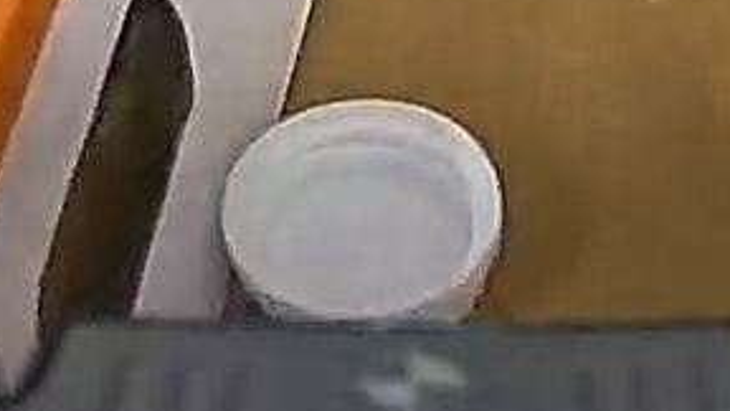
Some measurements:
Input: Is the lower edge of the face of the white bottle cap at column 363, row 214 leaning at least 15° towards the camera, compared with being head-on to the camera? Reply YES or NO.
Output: YES
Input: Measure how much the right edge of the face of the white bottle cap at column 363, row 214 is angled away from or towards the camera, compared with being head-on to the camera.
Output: 6° towards
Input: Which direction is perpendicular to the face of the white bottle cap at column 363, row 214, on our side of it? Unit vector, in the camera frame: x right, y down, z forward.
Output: [-0.09, -0.49, -0.87]
